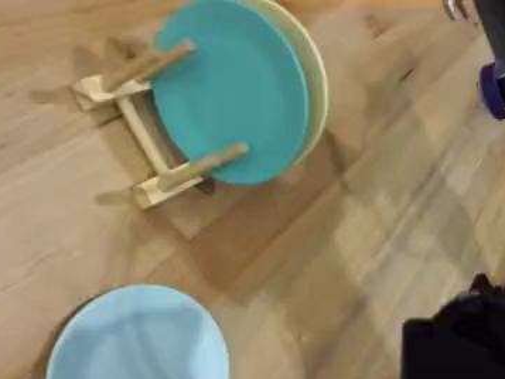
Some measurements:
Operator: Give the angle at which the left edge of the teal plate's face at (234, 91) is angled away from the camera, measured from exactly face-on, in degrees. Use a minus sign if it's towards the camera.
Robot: 33
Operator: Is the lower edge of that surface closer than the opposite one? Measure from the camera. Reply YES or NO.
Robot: NO
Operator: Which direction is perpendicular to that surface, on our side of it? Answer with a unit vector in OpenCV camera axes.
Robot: x=-0.52, y=0.28, z=-0.81
